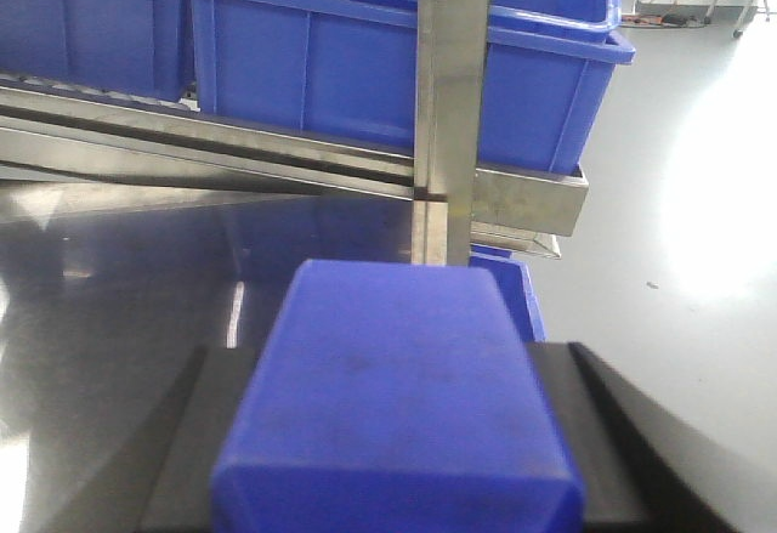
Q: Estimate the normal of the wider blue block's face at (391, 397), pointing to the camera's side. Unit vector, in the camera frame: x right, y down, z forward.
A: (0.01, -0.89, -0.45)
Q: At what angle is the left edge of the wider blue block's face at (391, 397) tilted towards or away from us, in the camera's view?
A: Towards by 1°
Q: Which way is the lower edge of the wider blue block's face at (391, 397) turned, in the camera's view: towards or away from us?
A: Towards
